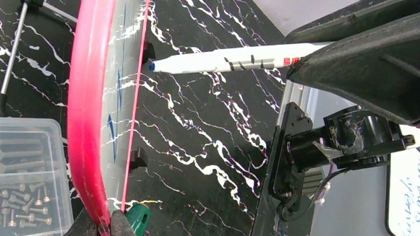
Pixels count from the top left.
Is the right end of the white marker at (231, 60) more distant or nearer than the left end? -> more distant
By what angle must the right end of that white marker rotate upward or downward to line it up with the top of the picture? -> turn it 5° down
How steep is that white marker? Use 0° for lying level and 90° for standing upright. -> 27°
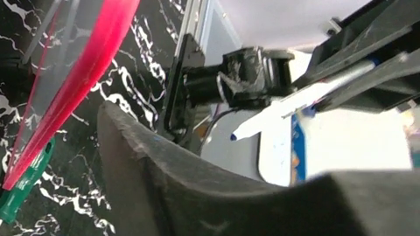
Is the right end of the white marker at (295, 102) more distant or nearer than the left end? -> more distant
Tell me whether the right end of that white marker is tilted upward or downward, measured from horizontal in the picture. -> up
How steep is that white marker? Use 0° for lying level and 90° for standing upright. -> 31°
